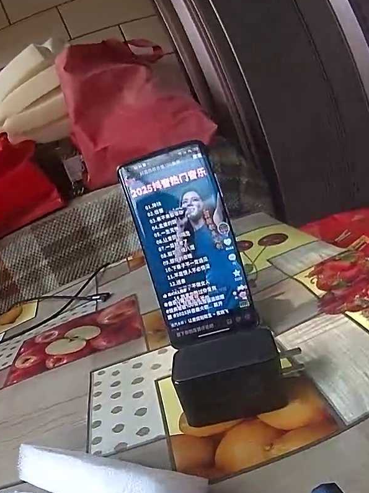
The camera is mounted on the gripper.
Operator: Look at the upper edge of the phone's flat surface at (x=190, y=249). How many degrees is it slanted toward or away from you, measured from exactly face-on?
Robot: 2° away from me
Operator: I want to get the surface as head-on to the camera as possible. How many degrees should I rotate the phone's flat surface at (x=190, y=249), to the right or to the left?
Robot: turn it 5° to the right
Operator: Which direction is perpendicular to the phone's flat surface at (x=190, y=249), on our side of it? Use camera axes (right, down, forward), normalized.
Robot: [-0.10, -0.03, -0.99]
